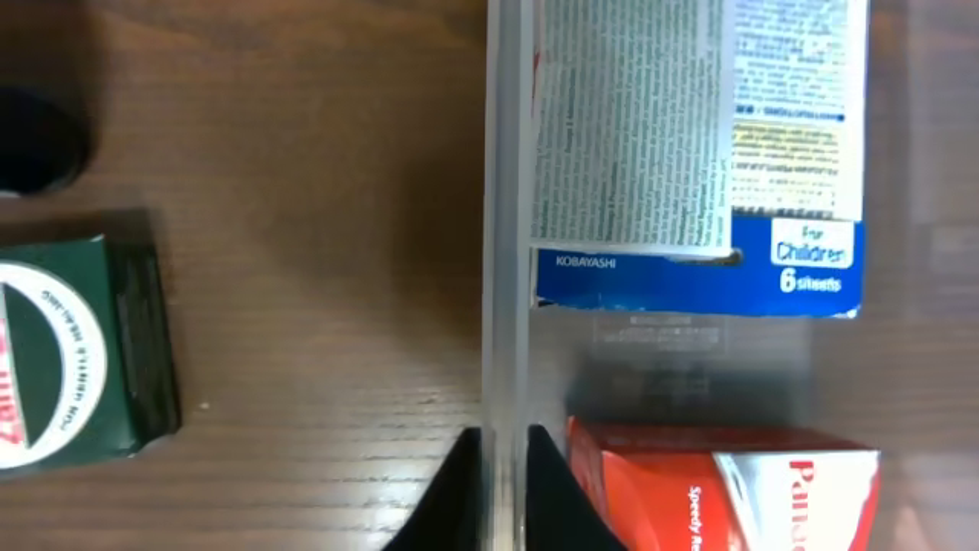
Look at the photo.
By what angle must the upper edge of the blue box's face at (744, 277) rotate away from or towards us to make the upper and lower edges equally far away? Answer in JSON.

{"turn": "away", "degrees": 2}

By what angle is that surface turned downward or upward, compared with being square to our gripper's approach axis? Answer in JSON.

{"direction": "up", "degrees": 25}

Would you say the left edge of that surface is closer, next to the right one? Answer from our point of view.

Yep

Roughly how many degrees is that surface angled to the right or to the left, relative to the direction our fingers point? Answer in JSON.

{"direction": "right", "degrees": 5}

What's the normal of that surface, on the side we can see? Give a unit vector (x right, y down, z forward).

[0.08, 0.02, -1.00]

